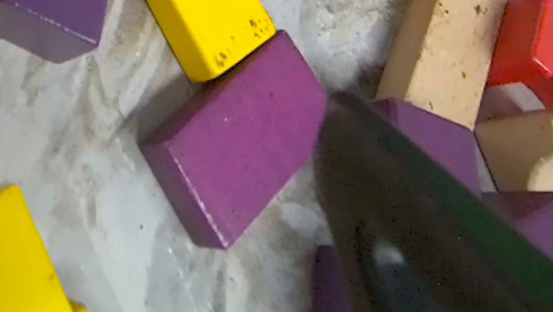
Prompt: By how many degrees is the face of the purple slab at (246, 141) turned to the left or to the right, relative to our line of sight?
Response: 34° to the right

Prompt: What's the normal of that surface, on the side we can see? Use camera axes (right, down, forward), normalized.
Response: [0.58, -0.12, -0.81]

